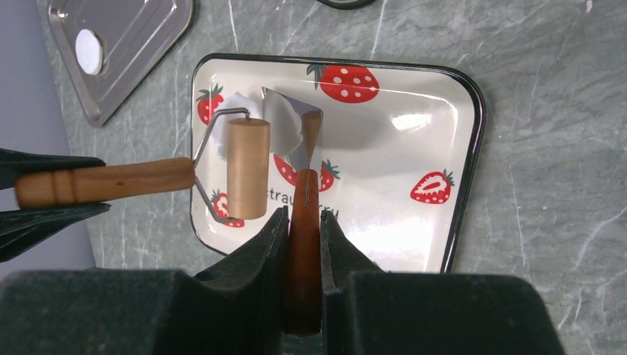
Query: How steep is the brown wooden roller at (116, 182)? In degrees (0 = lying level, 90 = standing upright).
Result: 67 deg
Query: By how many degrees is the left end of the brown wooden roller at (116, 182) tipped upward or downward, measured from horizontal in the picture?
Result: downward by 7 deg
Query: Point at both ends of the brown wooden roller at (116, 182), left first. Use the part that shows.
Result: (16, 194) and (194, 172)
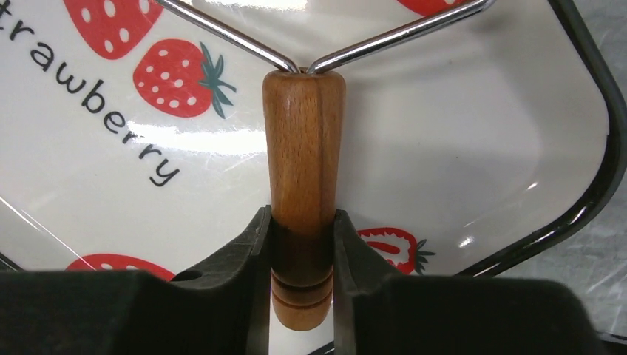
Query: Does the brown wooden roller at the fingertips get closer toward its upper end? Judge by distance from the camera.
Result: yes
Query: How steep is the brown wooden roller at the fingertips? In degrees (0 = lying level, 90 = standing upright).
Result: 1 deg
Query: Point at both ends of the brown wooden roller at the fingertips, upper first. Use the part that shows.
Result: (302, 71) and (303, 330)
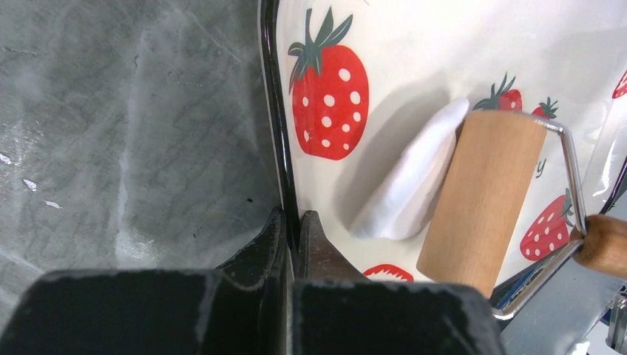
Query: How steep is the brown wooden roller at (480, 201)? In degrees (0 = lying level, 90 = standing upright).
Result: 11 deg
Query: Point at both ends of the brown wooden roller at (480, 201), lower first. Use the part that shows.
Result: (451, 287) and (508, 112)
